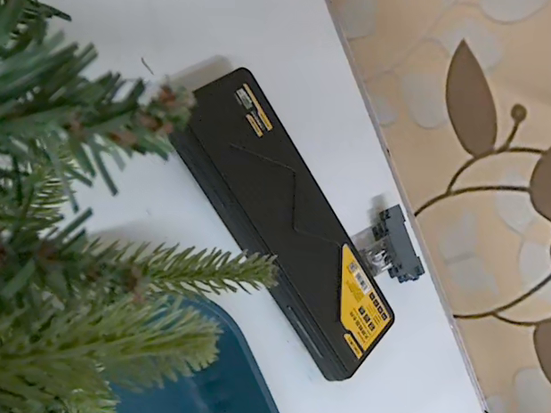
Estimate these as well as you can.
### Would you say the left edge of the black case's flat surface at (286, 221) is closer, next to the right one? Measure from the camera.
Yep.

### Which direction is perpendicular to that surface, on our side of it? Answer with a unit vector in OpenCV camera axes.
(0.54, -0.27, -0.80)

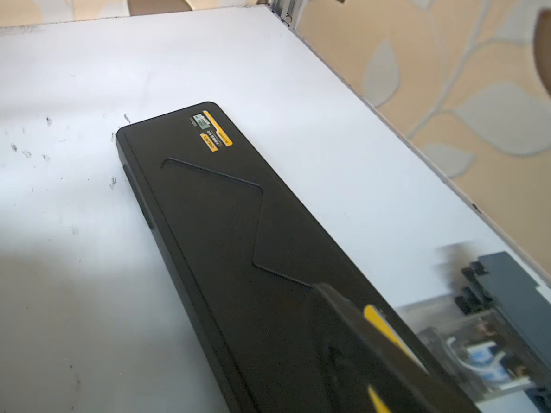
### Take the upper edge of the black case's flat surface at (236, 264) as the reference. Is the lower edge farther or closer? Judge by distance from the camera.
Closer.

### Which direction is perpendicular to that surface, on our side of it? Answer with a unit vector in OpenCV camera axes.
(0.28, -0.57, -0.77)

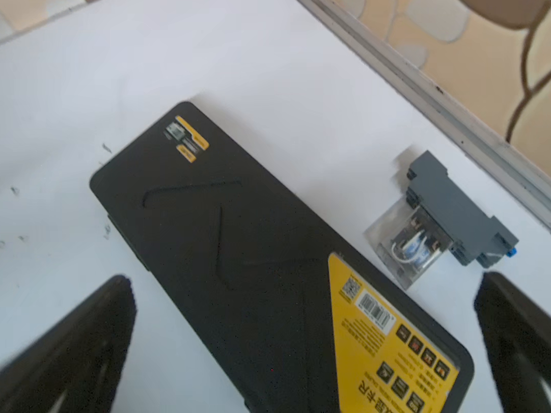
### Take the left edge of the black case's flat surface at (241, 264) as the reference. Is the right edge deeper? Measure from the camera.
Nope.

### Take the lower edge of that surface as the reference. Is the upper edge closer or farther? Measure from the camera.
Farther.

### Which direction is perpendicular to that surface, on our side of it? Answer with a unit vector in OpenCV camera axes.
(-0.11, -0.37, -0.92)

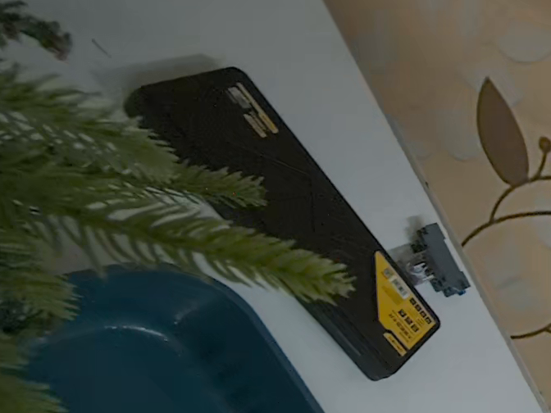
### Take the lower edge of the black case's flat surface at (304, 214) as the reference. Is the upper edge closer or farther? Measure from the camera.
Farther.

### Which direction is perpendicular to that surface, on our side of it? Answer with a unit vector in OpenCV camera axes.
(0.49, -0.41, -0.77)

